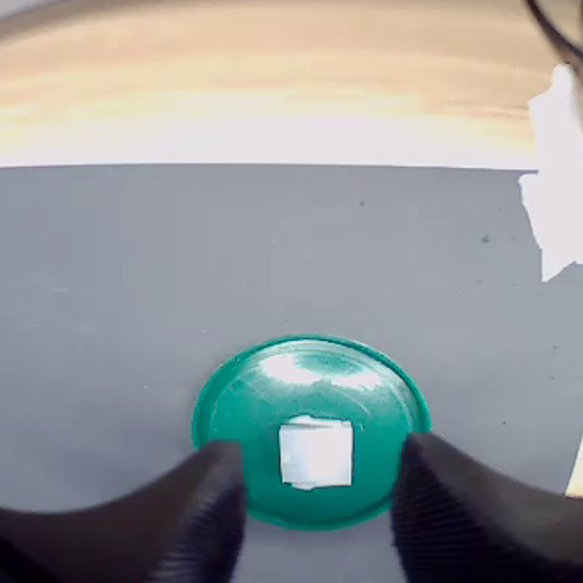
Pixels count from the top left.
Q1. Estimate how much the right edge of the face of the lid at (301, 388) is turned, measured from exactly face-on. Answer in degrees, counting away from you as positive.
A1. -3

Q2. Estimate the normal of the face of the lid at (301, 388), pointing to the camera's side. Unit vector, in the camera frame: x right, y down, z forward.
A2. x=-0.08, y=-0.03, z=-1.00

